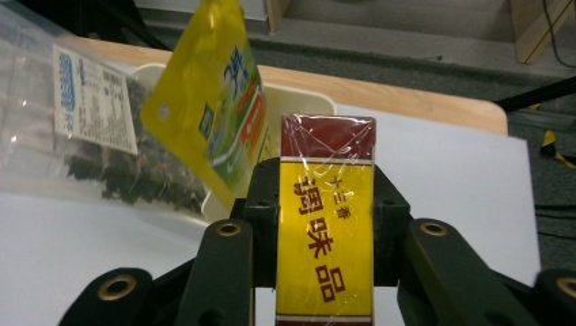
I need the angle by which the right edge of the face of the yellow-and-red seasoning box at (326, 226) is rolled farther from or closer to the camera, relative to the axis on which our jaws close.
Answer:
2 degrees closer
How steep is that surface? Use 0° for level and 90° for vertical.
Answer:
25 degrees
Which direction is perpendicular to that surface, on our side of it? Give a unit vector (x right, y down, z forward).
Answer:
(-0.02, -0.14, -0.99)
